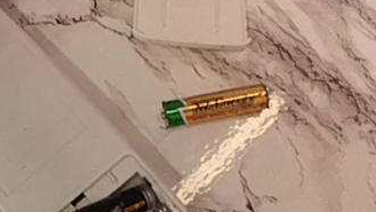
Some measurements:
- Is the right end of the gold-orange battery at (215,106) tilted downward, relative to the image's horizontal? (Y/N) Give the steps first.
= Ends: right (268,96); left (162,117)
Result: N
